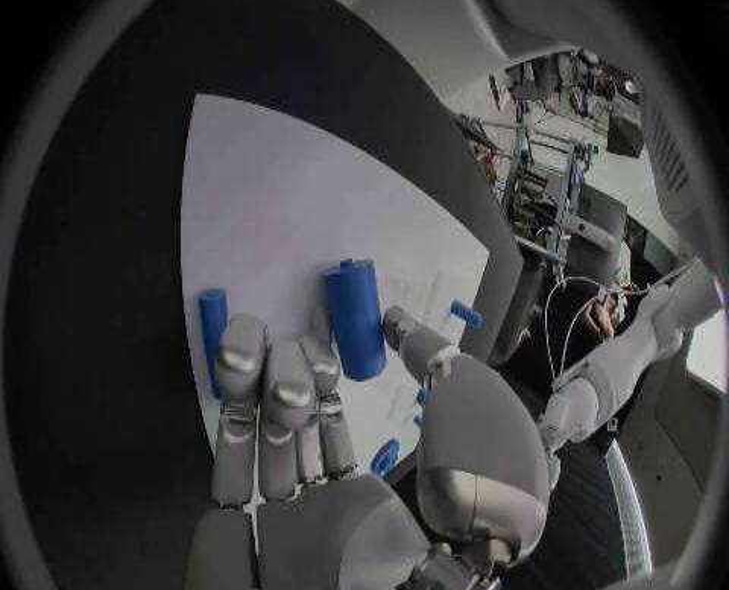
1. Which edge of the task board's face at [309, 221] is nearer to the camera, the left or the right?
Left
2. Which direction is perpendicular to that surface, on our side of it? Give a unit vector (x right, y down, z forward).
(0.62, 0.32, -0.72)
